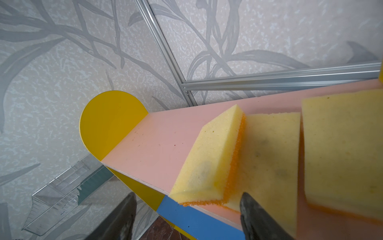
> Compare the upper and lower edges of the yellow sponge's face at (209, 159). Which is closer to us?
Lower.
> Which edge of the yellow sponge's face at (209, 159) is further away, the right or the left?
Left.
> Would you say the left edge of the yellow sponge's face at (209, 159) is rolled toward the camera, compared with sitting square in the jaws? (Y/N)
N
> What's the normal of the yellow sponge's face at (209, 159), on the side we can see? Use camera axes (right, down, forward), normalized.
[-0.70, -0.67, -0.25]
